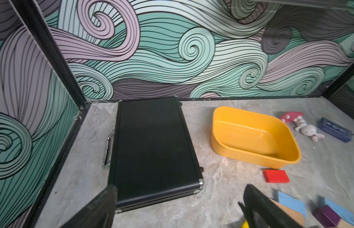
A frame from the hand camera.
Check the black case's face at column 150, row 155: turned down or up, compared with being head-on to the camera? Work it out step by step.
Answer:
Normal (right, down, forward): (0.07, -0.69, -0.72)
Result: up
